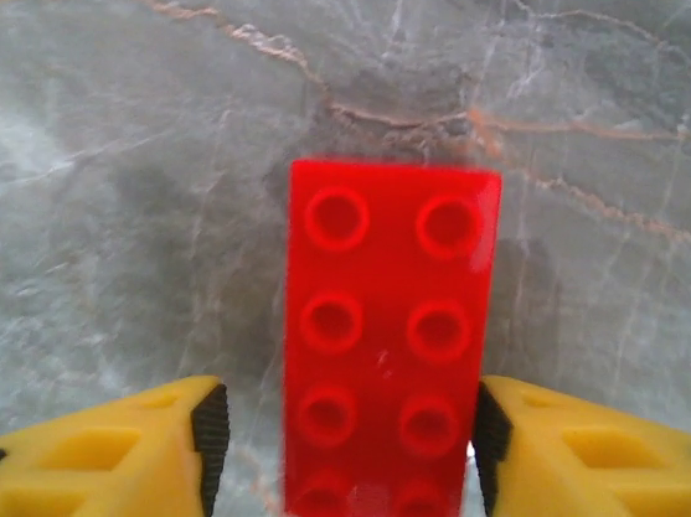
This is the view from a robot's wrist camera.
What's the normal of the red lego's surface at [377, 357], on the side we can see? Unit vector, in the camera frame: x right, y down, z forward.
[-0.07, 0.26, -0.96]

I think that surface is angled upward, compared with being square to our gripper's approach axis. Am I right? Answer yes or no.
Yes.

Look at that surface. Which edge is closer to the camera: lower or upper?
Upper.

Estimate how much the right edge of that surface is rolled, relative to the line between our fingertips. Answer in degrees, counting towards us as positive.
4

